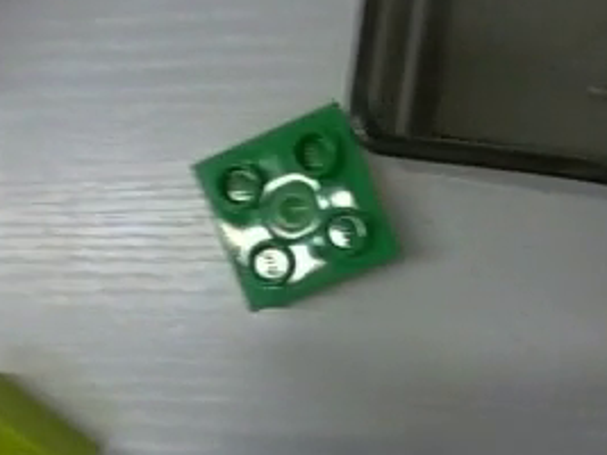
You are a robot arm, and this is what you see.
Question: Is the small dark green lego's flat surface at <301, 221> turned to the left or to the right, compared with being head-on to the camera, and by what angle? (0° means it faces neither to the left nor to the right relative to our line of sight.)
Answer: To the left by 10°

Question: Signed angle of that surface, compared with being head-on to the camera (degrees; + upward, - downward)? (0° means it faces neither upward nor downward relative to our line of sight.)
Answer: -3

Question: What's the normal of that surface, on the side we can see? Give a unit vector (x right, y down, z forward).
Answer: [-0.17, 0.05, -0.98]

